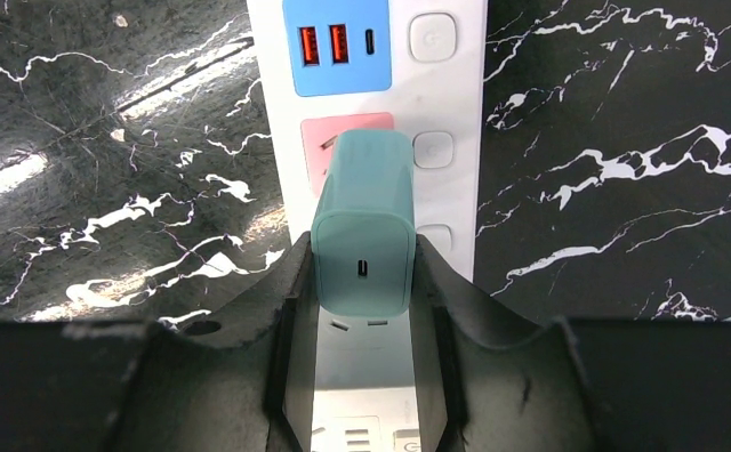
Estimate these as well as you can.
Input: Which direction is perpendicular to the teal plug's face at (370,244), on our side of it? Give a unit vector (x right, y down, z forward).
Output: x=-0.07, y=0.59, z=-0.80
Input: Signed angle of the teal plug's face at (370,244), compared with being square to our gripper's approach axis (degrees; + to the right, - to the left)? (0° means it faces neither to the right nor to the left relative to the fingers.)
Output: -4
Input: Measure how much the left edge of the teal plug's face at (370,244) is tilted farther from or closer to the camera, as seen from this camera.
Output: 4° farther
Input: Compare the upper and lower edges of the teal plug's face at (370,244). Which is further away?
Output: Lower
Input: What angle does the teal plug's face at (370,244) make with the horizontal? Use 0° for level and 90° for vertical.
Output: 5°
